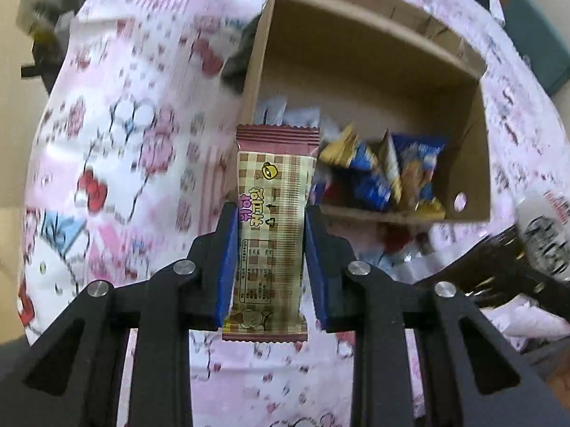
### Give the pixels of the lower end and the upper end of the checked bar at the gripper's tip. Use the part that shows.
(264, 343) and (277, 125)

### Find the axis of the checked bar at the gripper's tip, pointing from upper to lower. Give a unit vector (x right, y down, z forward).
x=-0.05, y=1.00, z=0.02

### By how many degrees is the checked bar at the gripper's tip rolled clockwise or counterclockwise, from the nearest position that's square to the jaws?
4° clockwise

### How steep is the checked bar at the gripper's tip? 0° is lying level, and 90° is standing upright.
18°

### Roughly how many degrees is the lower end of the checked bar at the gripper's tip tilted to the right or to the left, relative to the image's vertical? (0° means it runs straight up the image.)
3° to the left

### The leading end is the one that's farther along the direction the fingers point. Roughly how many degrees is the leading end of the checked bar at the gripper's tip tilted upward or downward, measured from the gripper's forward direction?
62° upward

